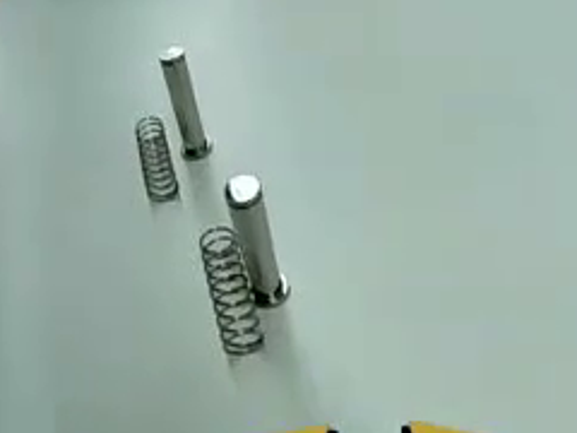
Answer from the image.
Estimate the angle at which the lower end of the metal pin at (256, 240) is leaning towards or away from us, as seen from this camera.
52° away

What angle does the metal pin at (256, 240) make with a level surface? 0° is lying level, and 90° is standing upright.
89°

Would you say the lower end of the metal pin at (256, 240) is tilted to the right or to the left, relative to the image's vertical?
Right

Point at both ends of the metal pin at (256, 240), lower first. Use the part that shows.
(275, 305) and (238, 175)

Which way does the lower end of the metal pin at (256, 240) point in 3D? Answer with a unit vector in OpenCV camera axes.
x=0.12, y=0.64, z=0.76

